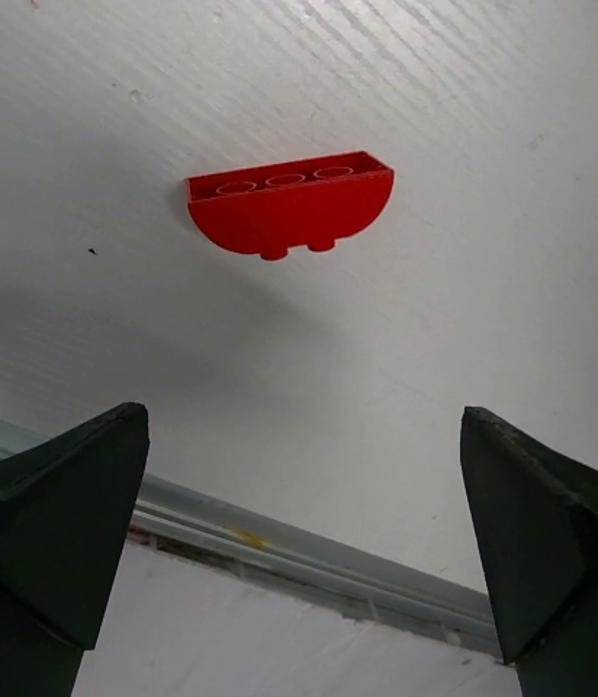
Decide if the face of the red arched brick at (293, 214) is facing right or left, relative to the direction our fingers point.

Right.

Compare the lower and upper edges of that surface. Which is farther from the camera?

Lower.

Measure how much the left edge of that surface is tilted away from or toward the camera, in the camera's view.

11° toward.

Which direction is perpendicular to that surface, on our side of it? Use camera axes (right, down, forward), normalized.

x=0.19, y=0.48, z=-0.86

